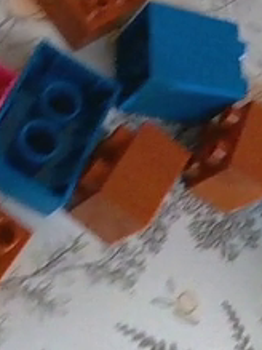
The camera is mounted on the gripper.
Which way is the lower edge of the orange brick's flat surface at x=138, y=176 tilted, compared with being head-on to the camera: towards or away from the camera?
towards
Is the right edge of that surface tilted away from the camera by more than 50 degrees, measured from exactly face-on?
no
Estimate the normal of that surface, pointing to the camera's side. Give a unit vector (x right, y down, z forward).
x=0.42, y=-0.25, z=-0.87
